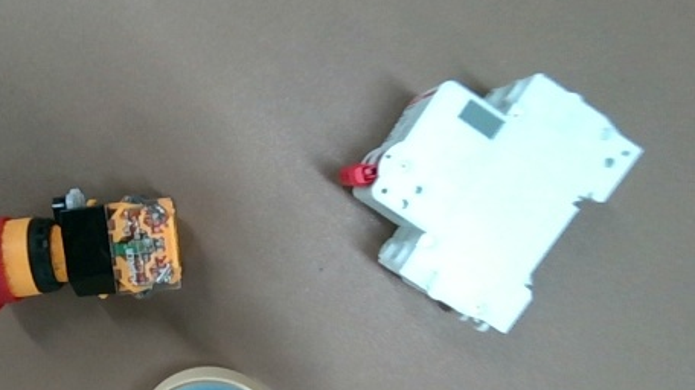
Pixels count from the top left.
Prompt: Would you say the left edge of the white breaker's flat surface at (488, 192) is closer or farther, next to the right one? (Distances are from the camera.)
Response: closer

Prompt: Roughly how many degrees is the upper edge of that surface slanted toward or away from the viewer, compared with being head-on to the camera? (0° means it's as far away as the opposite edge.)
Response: toward the viewer by 1 degree

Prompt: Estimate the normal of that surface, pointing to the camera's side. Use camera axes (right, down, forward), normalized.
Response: [0.17, 0.01, -0.99]

